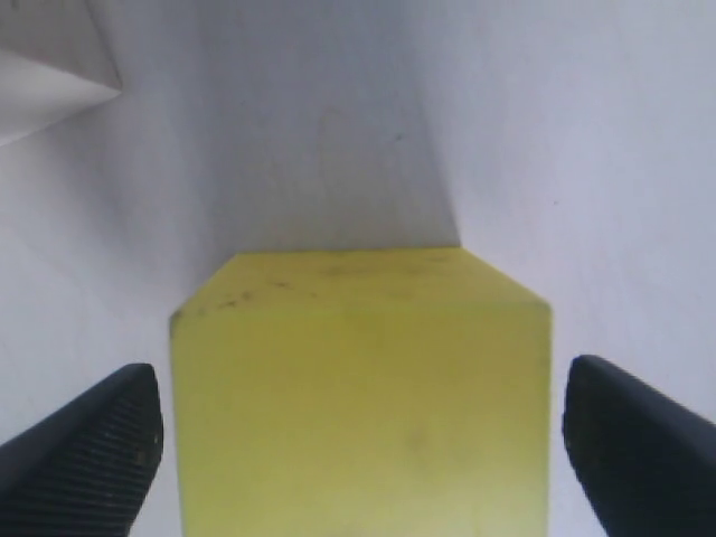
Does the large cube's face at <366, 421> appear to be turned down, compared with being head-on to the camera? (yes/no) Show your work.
Normal (right, down, forward): x=0.05, y=0.16, z=-0.99
Result: yes
